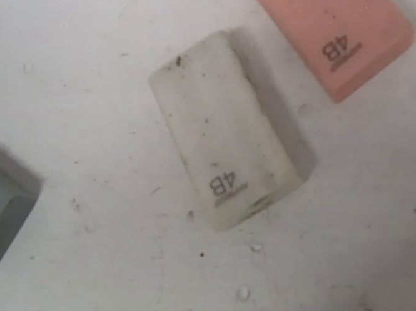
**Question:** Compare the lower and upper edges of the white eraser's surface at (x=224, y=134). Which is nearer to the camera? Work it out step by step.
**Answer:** Normal (right, down, forward): (-0.38, -0.24, -0.89)
Result: the lower edge

